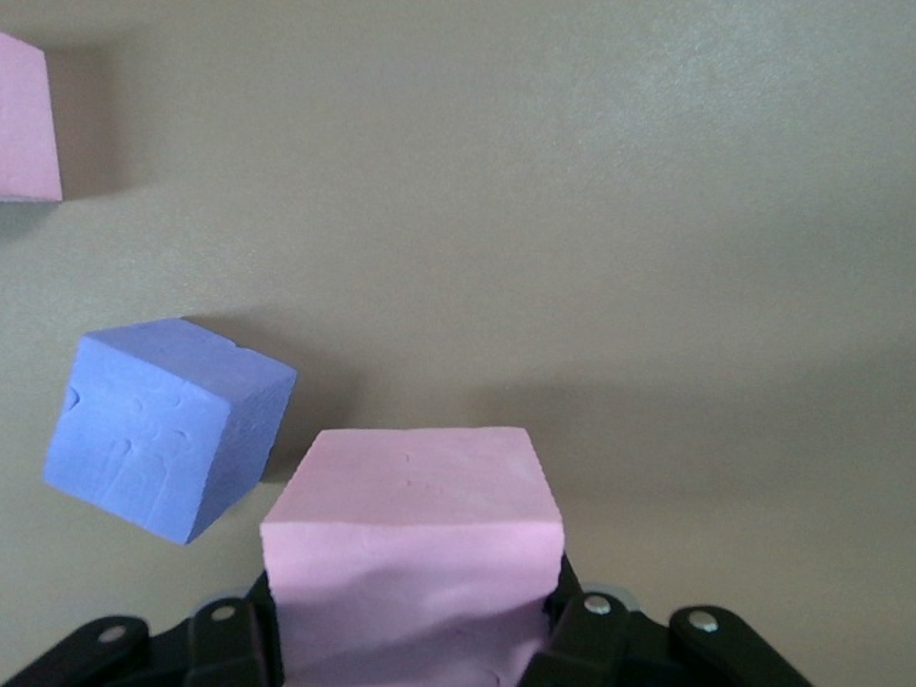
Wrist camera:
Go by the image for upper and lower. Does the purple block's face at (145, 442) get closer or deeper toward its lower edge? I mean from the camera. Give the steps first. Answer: Normal (right, down, forward): x=-0.07, y=0.14, z=-0.99
Result: deeper
